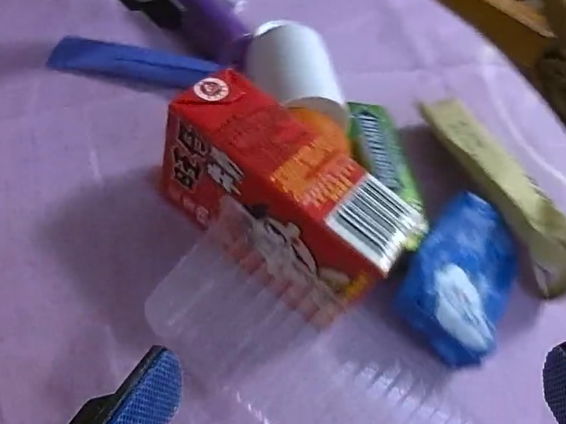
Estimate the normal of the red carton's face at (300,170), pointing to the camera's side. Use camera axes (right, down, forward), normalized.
x=0.25, y=-0.49, z=-0.83
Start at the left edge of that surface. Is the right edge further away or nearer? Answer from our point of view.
Further away.
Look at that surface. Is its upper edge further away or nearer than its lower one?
Further away.
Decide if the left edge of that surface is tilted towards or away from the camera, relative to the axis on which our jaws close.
Towards.
